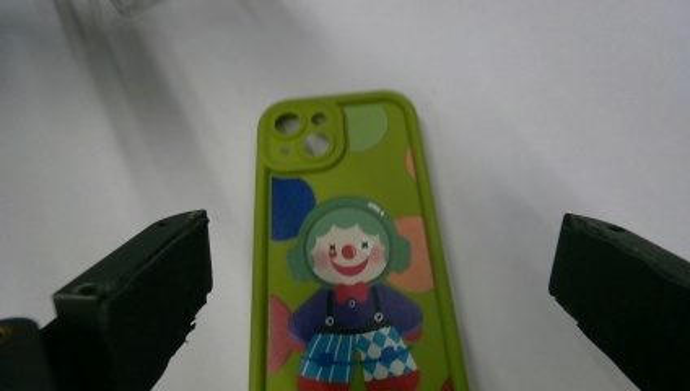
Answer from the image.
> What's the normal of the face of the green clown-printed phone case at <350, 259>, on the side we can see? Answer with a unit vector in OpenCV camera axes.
(-0.05, -0.41, -0.91)
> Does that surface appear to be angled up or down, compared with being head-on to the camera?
up
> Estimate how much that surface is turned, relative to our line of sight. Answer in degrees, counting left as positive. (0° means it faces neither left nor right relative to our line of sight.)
2
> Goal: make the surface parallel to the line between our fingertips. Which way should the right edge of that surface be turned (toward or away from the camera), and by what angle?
turn it away from the camera by 4 degrees
